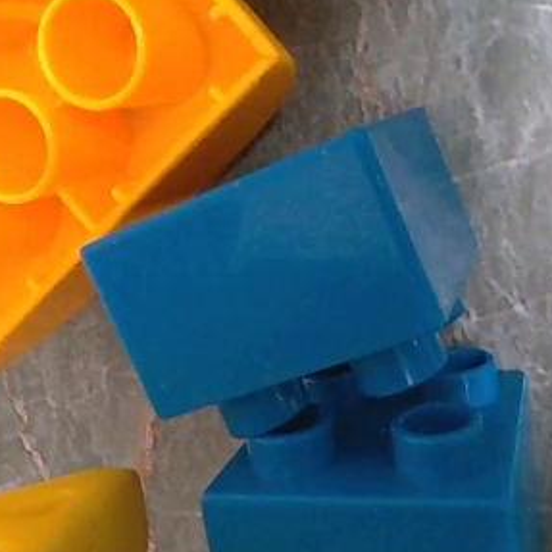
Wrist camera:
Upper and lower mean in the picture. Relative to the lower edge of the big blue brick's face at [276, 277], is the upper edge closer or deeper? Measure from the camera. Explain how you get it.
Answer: Normal (right, down, forward): [-0.33, 0.28, -0.90]
Result: Closer.
